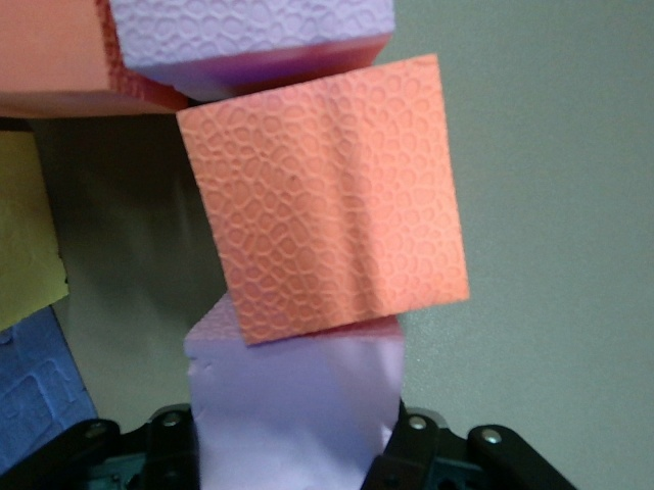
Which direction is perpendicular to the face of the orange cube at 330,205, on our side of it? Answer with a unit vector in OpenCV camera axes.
(0.01, 0.21, -0.98)
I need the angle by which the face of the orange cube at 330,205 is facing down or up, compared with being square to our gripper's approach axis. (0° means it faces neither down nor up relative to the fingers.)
down by 8 degrees
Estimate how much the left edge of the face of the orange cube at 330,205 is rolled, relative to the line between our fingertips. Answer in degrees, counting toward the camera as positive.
1
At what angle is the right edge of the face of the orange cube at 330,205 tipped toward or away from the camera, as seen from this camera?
away from the camera by 1 degree
